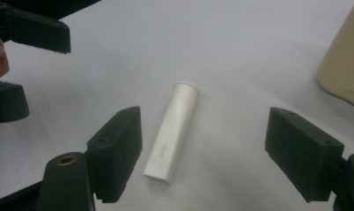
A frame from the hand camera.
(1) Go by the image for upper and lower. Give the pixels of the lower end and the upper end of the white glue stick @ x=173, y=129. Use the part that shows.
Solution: x=156, y=179 and x=188, y=83
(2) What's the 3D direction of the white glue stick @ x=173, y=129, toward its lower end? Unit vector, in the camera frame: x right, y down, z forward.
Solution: [-0.29, 0.82, -0.49]
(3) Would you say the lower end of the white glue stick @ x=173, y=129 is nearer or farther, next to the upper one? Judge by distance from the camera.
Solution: Nearer
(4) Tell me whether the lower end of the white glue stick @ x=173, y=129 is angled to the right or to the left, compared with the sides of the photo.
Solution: Left
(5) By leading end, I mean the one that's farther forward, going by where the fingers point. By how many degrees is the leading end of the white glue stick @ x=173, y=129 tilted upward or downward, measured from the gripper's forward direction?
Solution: 41° up
